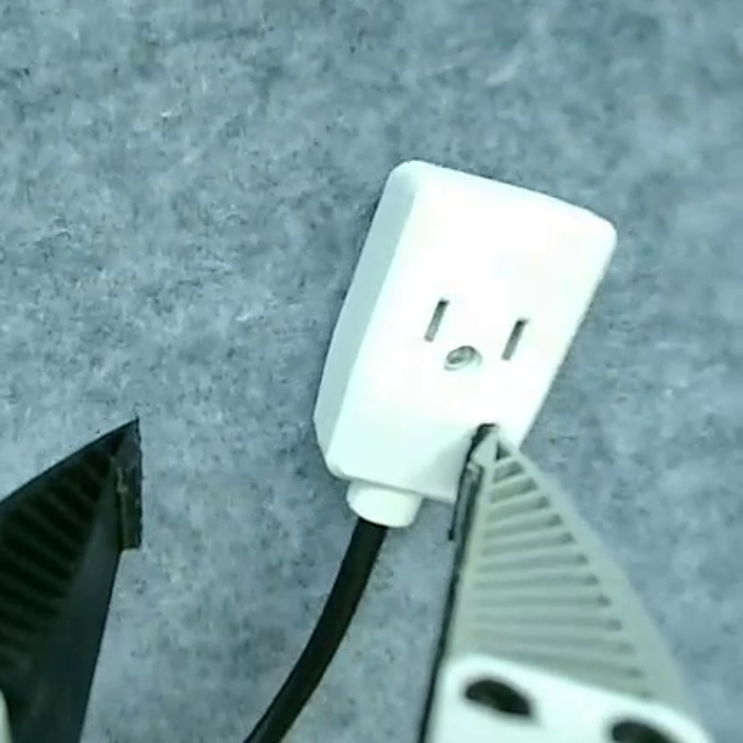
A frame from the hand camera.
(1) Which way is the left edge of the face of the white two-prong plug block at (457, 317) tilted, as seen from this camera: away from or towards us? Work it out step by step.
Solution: Normal (right, down, forward): [0.16, 0.39, -0.91]
Result: Towards
